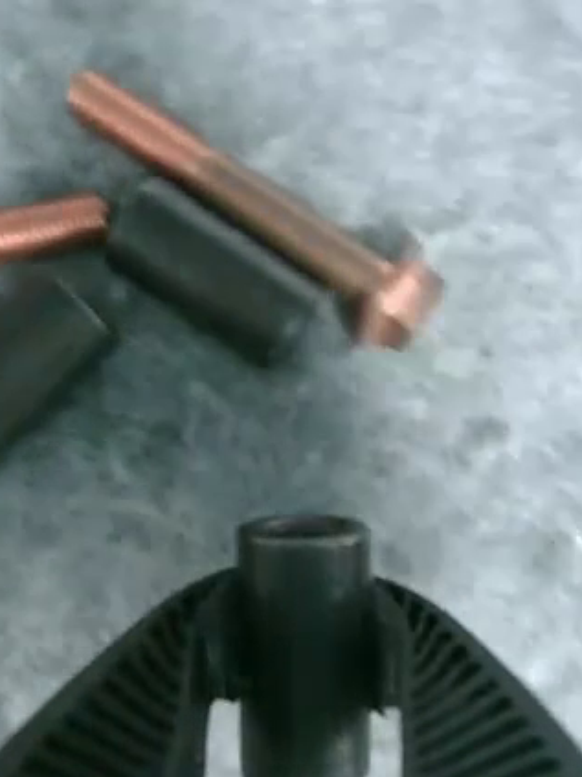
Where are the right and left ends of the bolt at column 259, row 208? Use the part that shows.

column 426, row 318 and column 71, row 83

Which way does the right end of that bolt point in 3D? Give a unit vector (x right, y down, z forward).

[0.82, 0.55, -0.15]

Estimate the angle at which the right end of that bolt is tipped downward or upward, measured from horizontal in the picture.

33 degrees down

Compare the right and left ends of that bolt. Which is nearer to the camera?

right

